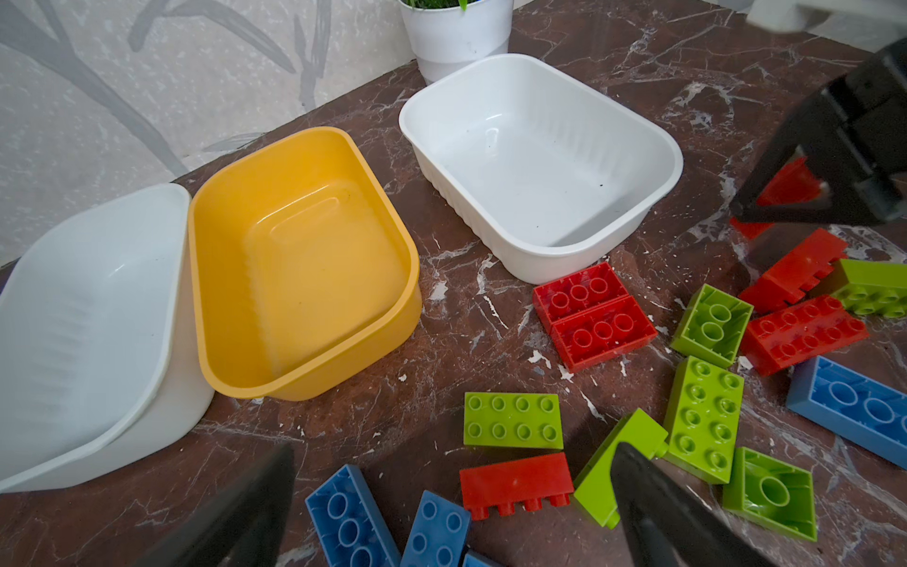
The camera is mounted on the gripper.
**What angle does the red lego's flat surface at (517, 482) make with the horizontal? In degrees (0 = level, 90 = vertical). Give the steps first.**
Normal (right, down, forward): x=-0.14, y=-0.51, z=-0.85
Up: x=-0.13, y=-0.51, z=-0.85
Result: 1 deg

